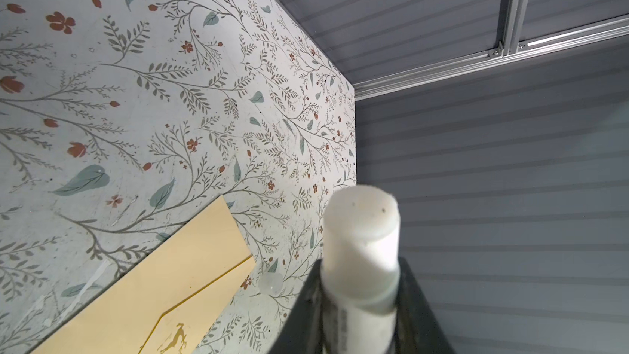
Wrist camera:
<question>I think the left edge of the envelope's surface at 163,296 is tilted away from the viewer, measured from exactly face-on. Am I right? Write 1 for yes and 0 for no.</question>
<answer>0</answer>
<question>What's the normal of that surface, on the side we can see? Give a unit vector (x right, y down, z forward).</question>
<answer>(0.84, -0.09, -0.54)</answer>
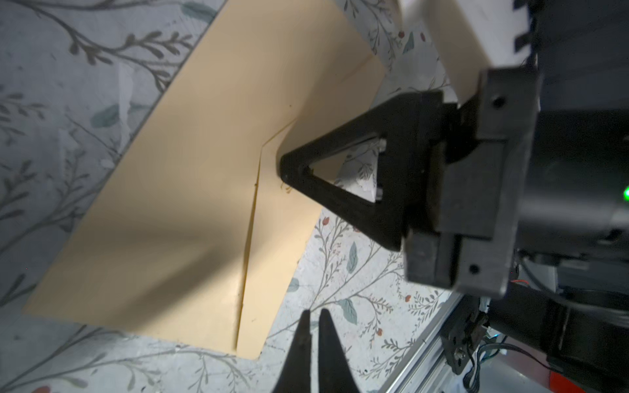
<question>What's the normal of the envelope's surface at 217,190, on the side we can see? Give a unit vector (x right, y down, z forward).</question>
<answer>(0.51, 0.08, -0.86)</answer>
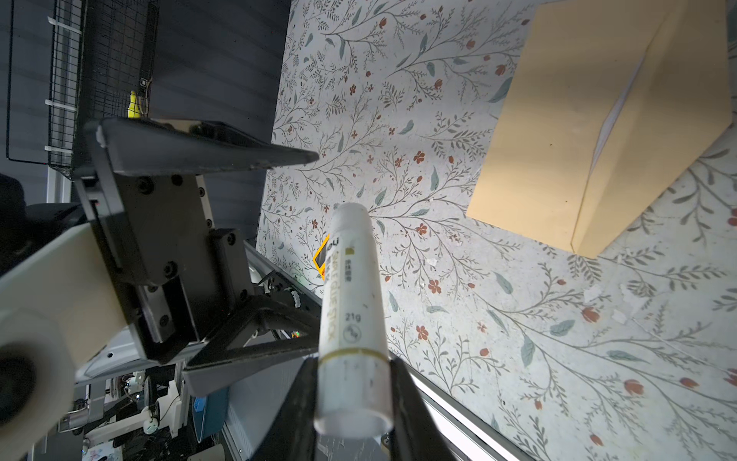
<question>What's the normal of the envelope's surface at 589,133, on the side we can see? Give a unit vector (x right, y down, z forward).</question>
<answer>(-0.66, -0.05, -0.75)</answer>
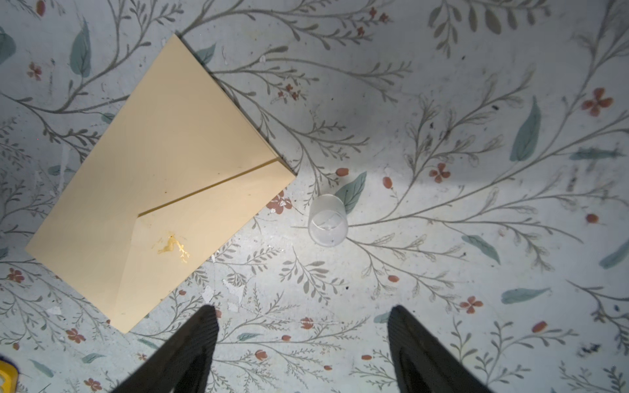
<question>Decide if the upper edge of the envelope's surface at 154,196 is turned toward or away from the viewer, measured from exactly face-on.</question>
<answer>toward the viewer</answer>
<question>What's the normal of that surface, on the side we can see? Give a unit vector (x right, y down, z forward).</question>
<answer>(-0.05, 0.30, -0.95)</answer>
